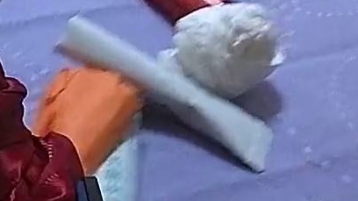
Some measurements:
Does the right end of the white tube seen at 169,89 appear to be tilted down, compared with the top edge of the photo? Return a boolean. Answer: True
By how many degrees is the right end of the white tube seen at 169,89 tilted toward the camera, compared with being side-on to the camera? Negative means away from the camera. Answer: -5
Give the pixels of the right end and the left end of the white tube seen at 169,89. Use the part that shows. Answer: 272,154 and 65,27
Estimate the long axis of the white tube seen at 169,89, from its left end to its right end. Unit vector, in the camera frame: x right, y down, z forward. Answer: (0.85, 0.52, 0.11)
